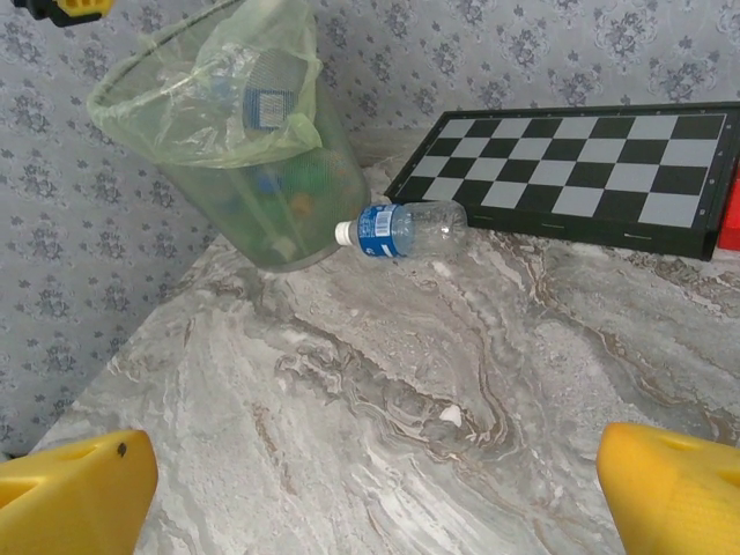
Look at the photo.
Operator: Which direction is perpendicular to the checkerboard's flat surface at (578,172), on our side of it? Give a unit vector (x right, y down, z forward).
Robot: (-0.39, -0.62, -0.68)
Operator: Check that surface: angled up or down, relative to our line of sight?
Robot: Up.
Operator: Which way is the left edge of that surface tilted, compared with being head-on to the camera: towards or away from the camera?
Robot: Away from the camera.
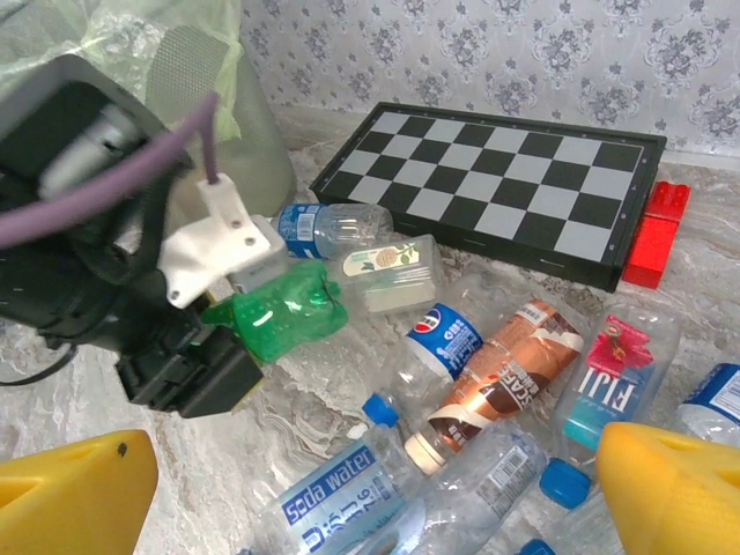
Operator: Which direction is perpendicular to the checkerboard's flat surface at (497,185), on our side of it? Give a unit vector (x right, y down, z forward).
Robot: (-0.25, -0.58, -0.78)
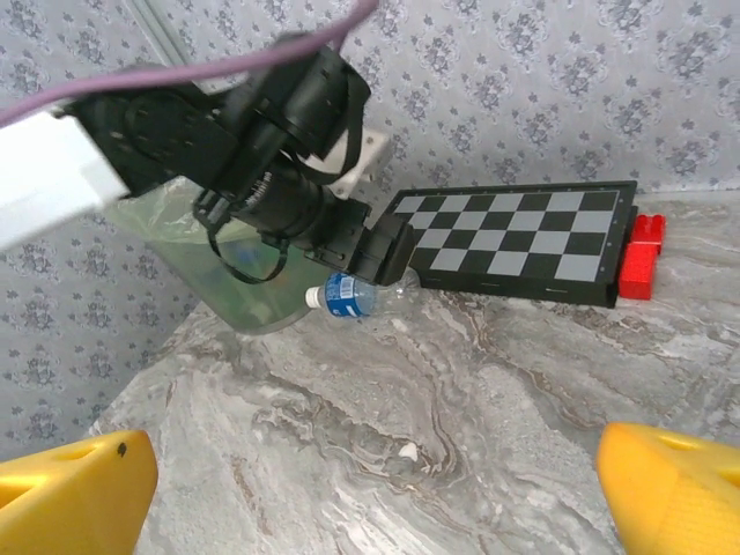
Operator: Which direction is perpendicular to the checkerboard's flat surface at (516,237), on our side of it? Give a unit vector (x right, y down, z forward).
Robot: (-0.38, -0.70, -0.60)
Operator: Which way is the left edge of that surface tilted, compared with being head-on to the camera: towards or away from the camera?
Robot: Away from the camera.
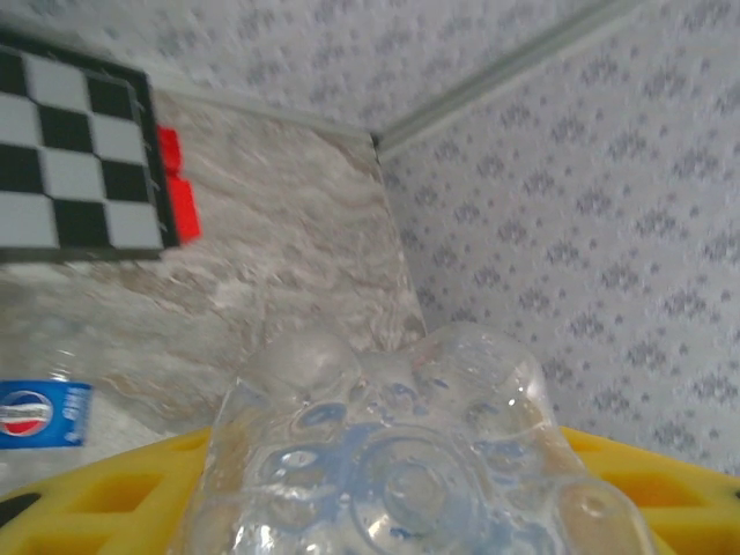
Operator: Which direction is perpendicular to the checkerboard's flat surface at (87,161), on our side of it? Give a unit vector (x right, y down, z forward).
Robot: (0.75, -0.28, -0.60)
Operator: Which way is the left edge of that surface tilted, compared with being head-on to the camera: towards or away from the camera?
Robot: Towards the camera.
